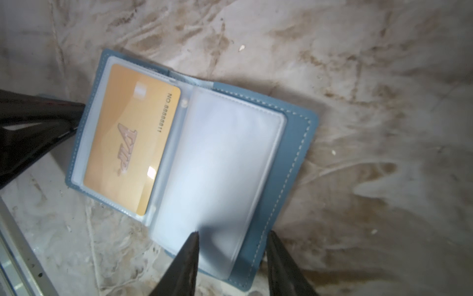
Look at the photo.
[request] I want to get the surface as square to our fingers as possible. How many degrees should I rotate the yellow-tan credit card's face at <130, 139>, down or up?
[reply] turn it 25 degrees down
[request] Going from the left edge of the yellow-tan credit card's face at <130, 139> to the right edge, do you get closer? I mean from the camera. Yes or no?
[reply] yes
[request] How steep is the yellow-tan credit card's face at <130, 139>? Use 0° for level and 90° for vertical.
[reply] 5 degrees
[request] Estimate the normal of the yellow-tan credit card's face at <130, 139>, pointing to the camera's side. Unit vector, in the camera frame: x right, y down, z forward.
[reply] (-0.21, 0.04, -0.98)
